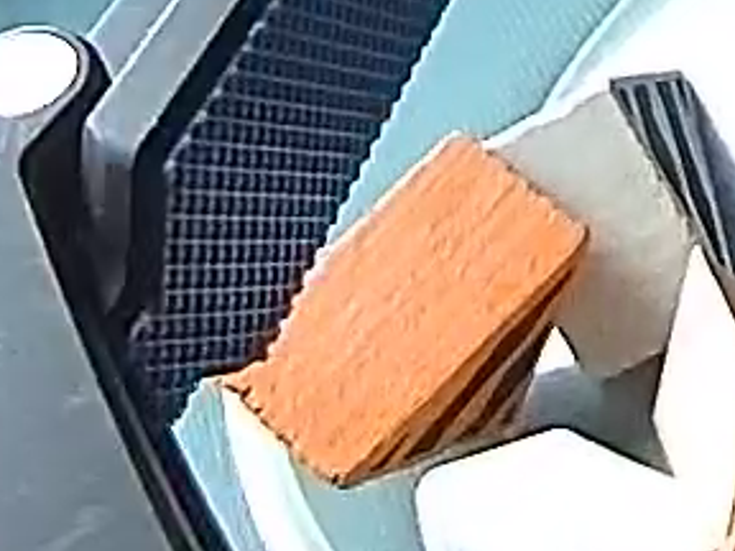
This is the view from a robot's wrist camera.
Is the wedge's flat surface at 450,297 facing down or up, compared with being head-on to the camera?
up

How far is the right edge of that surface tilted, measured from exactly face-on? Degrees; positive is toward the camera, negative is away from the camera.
19

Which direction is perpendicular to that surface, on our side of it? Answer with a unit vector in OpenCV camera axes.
[-0.33, -0.41, -0.85]

